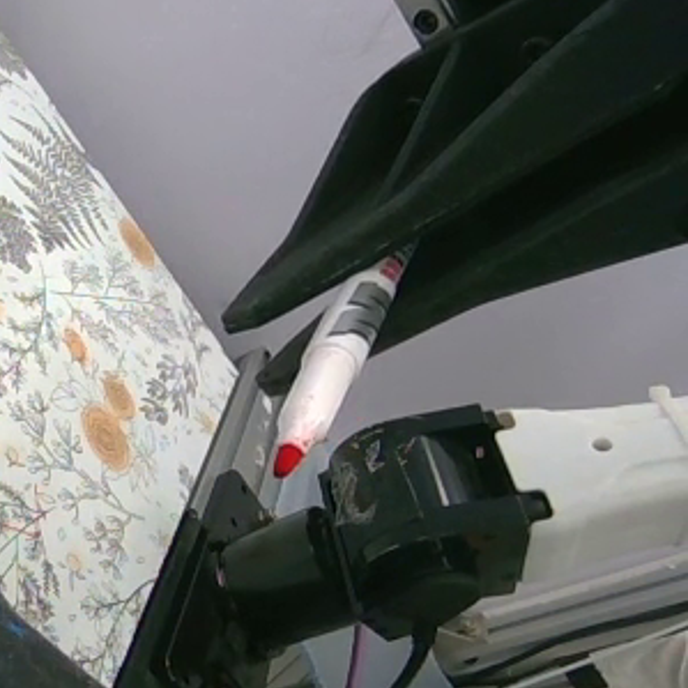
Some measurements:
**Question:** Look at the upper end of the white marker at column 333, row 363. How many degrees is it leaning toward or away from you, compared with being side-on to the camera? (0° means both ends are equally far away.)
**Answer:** 59 degrees away.

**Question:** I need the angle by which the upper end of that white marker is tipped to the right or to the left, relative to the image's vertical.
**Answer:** 27 degrees right.

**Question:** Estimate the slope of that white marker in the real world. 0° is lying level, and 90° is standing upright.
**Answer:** 13 degrees.

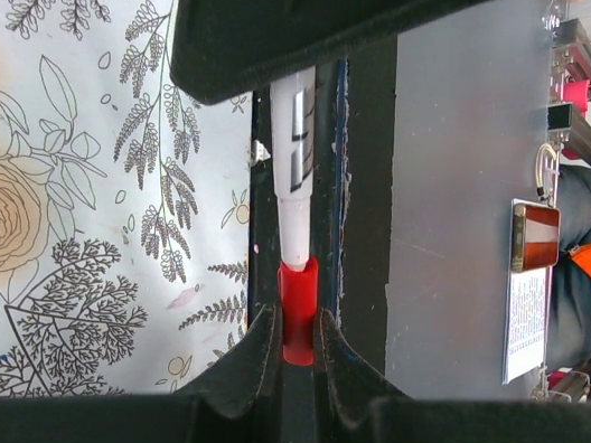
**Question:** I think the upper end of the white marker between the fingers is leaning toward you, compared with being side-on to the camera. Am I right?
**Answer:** Yep.

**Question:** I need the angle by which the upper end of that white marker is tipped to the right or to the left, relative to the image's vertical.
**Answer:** 2 degrees left.

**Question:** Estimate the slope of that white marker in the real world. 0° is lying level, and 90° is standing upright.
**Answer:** 22 degrees.

